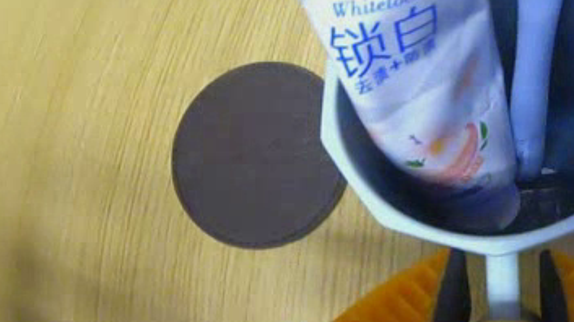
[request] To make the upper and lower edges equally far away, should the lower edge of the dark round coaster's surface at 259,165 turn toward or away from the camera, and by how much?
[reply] Turn it 14° away from the camera.
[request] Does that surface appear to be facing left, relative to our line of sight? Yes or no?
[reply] Yes.
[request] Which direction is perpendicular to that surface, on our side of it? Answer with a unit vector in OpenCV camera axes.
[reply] x=-0.43, y=-0.22, z=-0.88
